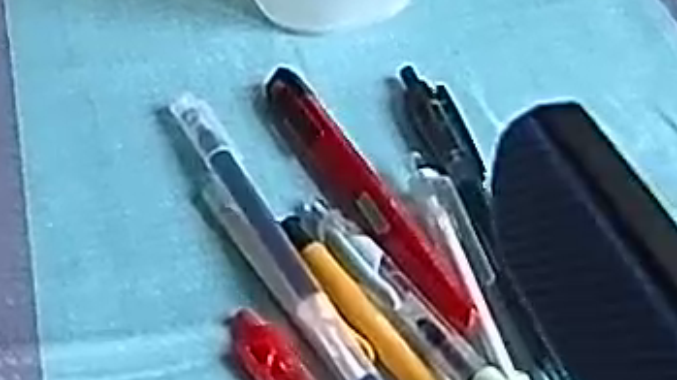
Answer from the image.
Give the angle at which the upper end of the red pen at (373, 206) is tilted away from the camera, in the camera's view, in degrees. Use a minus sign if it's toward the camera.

31

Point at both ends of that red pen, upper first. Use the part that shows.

(266, 80) and (481, 330)

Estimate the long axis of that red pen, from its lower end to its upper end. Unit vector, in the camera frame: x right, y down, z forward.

(-0.54, -0.65, 0.54)

